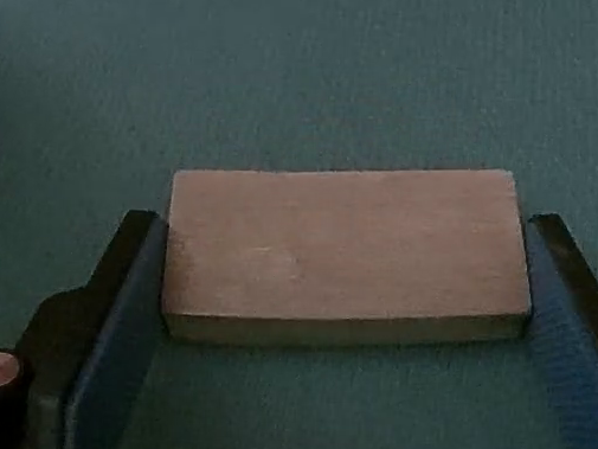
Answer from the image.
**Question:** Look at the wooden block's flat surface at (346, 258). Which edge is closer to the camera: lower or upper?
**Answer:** Lower

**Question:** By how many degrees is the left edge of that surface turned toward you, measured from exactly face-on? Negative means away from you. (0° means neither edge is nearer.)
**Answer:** -1

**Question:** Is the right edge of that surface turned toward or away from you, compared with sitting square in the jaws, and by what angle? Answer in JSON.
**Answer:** {"direction": "toward", "degrees": 1}

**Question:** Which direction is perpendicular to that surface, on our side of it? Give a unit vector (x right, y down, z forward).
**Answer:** (-0.06, -0.42, -0.90)

